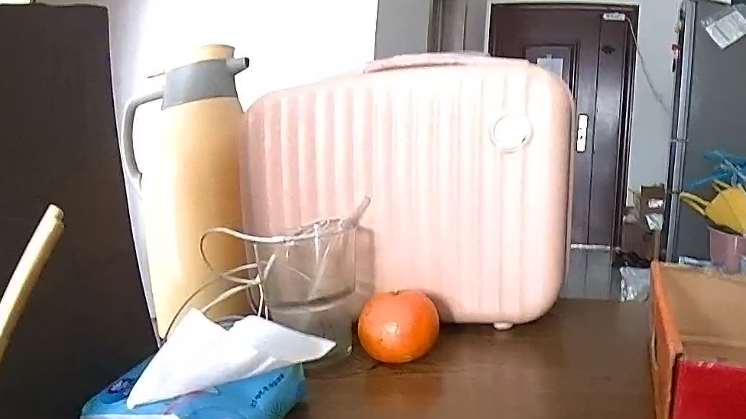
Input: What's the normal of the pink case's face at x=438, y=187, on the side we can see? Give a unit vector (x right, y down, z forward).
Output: [-0.34, 0.14, -0.93]
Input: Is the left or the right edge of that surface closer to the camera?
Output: Right
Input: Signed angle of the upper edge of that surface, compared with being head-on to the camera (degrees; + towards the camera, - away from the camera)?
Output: 6
